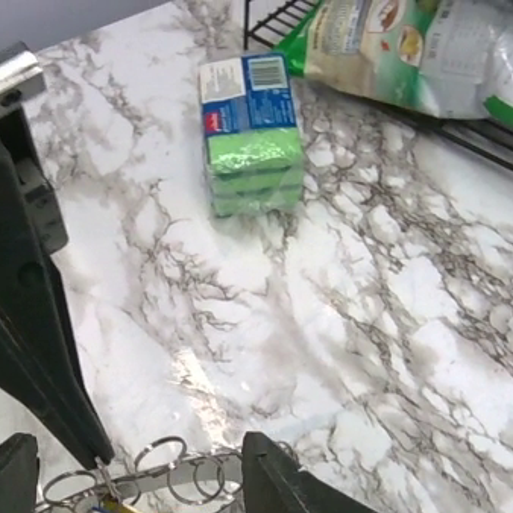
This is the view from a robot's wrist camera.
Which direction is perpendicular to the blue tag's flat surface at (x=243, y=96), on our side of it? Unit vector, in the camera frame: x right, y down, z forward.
(-0.01, -0.60, -0.80)
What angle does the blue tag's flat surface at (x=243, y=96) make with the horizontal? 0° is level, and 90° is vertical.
1°
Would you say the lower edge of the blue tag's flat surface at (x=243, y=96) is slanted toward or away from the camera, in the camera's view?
Toward
